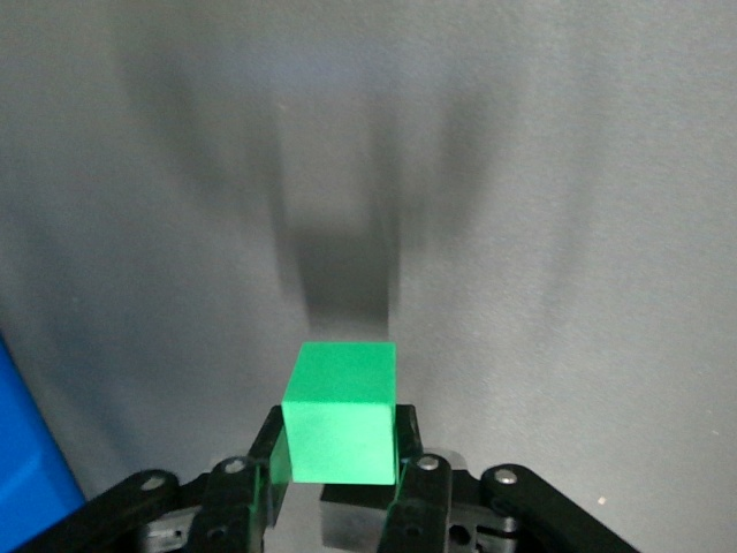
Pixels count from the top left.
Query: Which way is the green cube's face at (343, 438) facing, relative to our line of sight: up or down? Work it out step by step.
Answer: Normal (right, down, forward): x=-0.06, y=0.32, z=-0.95
Result: Down.
